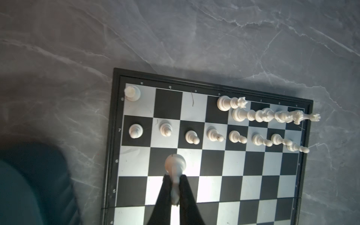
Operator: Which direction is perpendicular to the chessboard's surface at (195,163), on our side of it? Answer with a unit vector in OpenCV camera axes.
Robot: (0.24, 0.06, -0.97)
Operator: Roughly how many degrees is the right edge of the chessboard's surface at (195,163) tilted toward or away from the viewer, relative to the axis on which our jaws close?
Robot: Away from the viewer by 11°.
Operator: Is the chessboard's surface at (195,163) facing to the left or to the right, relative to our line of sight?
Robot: To the right.
